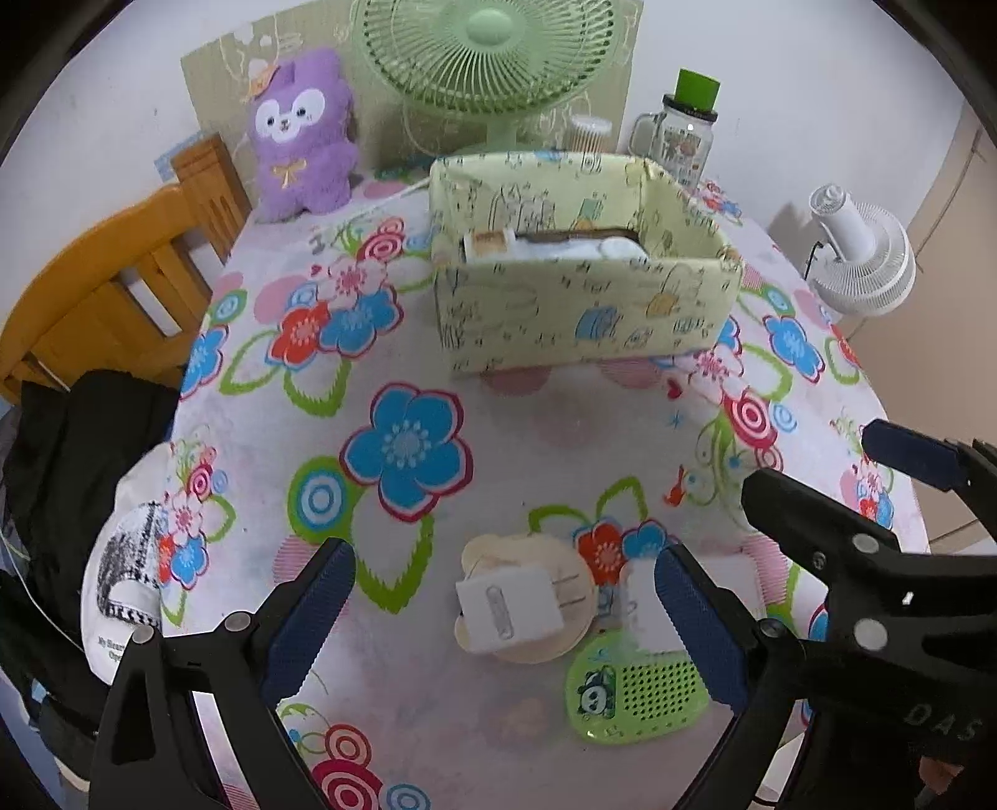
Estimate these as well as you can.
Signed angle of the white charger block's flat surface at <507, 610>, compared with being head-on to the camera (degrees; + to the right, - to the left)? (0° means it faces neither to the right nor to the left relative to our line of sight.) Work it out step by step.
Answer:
Normal (right, down, forward): x=-0.01, y=-0.51, z=-0.86
Result: 1
